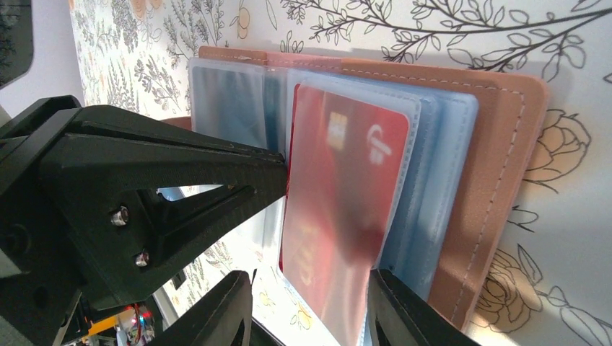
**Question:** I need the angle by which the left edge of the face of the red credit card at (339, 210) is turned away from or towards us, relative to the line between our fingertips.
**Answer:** away by 52 degrees

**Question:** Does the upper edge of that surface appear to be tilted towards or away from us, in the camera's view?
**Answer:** towards

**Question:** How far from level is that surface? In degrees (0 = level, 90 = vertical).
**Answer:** 6 degrees

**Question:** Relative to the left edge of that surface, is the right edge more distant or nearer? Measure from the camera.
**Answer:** nearer

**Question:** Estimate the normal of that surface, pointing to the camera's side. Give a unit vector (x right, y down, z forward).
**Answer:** x=-0.81, y=0.15, z=-0.57

